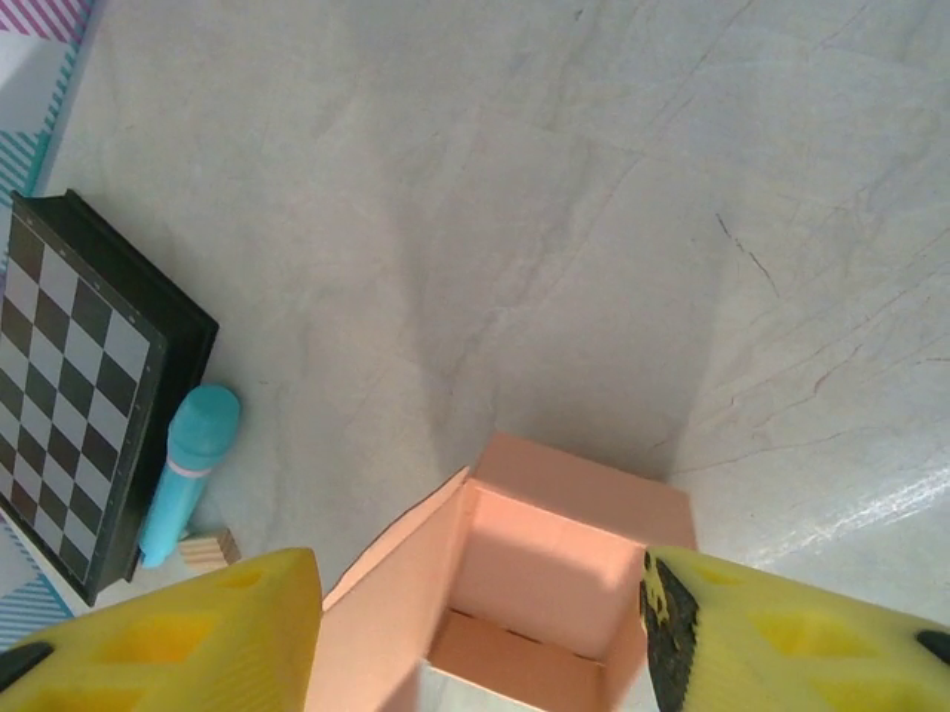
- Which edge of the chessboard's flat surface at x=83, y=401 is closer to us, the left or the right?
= right
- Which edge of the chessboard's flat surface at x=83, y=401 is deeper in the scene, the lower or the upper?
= lower
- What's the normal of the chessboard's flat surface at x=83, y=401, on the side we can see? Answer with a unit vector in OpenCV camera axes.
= [-0.44, 0.28, -0.85]
